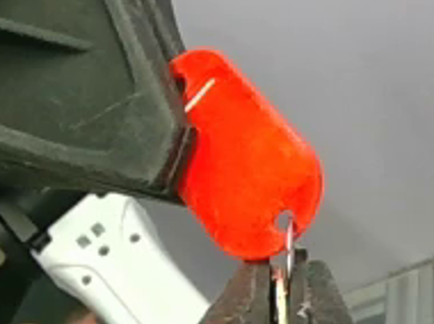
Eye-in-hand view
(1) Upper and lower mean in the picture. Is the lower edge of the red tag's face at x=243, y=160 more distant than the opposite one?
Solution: nope
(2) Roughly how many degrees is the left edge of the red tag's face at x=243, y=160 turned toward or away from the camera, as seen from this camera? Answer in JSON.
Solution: {"direction": "away", "degrees": 38}
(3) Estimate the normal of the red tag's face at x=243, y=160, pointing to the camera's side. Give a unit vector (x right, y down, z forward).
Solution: [-0.60, -0.35, -0.72]
